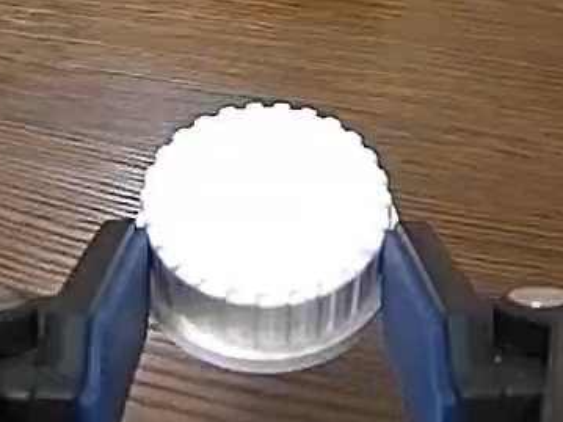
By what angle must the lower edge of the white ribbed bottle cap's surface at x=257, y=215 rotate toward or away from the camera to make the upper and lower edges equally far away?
turn it 39 degrees away from the camera
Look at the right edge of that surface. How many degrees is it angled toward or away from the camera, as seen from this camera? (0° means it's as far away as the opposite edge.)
1 degree toward
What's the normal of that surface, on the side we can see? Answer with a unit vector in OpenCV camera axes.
x=0.00, y=-0.63, z=-0.78
